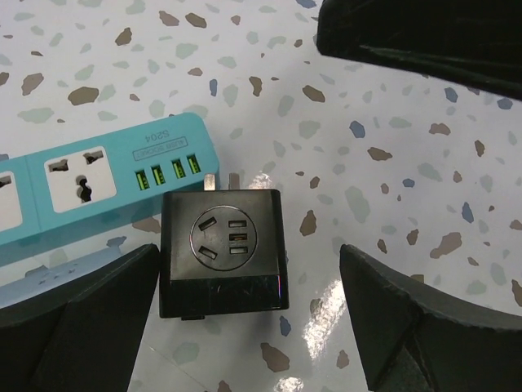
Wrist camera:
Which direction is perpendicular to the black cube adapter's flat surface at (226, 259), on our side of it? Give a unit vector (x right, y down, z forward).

[0.14, -0.35, -0.92]

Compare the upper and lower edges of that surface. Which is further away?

The upper edge.

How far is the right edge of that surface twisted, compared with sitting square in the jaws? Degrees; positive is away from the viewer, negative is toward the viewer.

8

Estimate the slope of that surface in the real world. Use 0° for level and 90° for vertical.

2°.

